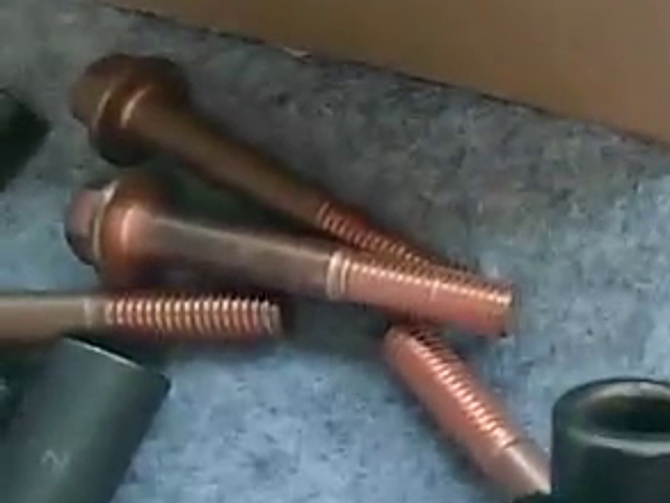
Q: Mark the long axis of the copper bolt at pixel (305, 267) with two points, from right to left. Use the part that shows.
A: (510, 310) and (67, 217)
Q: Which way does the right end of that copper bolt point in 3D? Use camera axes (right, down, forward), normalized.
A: [0.91, 0.19, -0.38]
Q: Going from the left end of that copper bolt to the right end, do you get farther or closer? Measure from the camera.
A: closer
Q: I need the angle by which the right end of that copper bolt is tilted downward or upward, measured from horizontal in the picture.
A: 12° down
